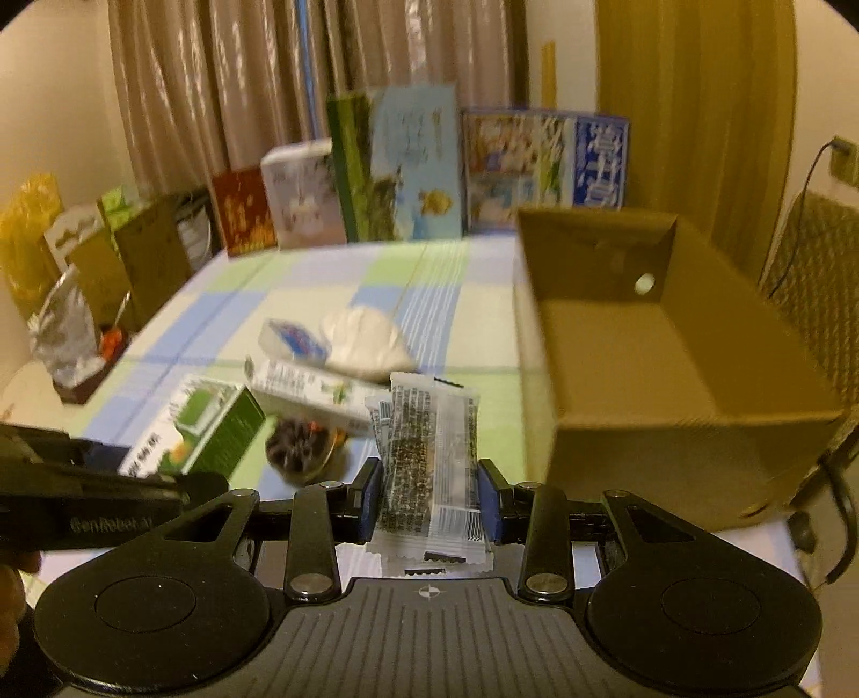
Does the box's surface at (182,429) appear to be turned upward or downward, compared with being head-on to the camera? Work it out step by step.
Normal (right, down, forward): [-0.10, -0.74, -0.66]
Result: Upward
